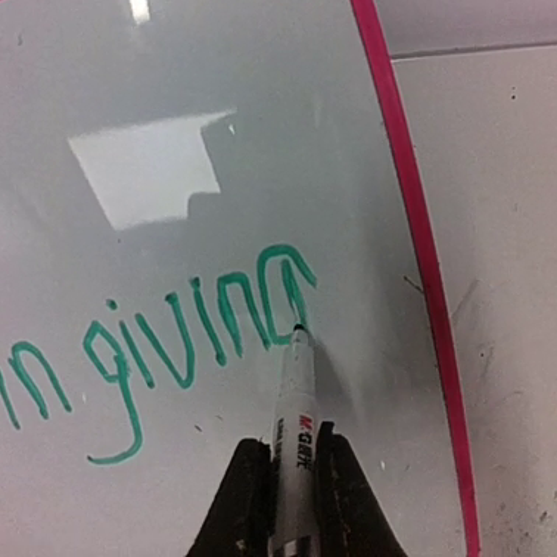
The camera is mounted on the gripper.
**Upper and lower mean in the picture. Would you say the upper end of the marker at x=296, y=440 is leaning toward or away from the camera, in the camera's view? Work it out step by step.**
Ends: upper x=300, y=324; lower x=291, y=556
Axis, lower to upper (right, down, forward): x=0.05, y=-0.25, z=0.97
Result: Away

